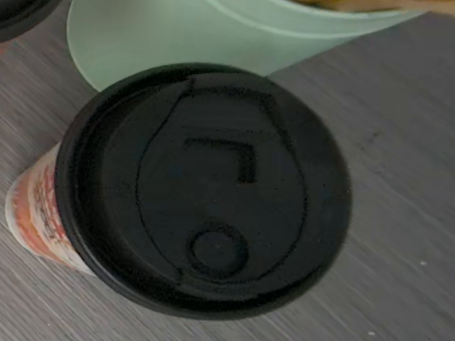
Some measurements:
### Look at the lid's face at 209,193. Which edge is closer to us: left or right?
The left edge

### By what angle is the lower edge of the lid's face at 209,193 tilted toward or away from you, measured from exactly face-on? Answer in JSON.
{"direction": "toward", "degrees": 4}

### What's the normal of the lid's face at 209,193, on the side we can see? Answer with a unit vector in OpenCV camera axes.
(0.43, -0.09, -0.90)

